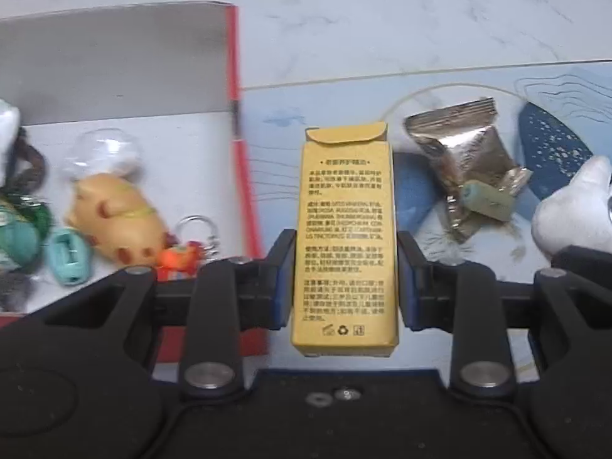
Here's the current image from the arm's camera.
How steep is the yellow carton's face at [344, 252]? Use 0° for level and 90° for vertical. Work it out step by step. Normal (right, down, forward): (-0.11, -0.41, -0.91)
Up: (0.09, -0.48, -0.87)
Result: 12°.
